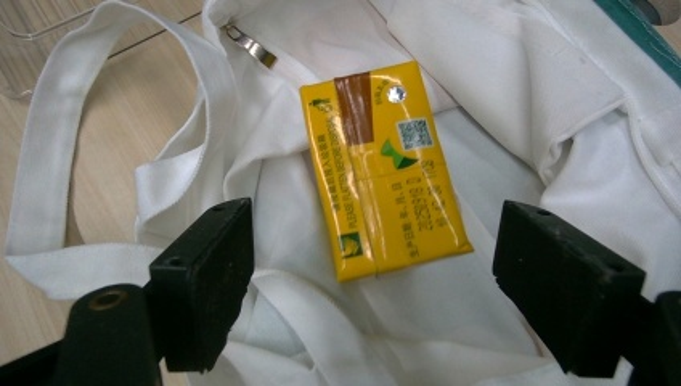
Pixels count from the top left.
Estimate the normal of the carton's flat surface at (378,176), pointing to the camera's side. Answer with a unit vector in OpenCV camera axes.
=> (-0.03, -0.22, -0.97)
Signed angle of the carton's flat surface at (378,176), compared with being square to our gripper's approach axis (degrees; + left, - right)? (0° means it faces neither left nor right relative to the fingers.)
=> 3
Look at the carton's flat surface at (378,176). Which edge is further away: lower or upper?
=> Upper.
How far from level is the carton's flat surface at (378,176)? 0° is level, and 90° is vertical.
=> 5°.
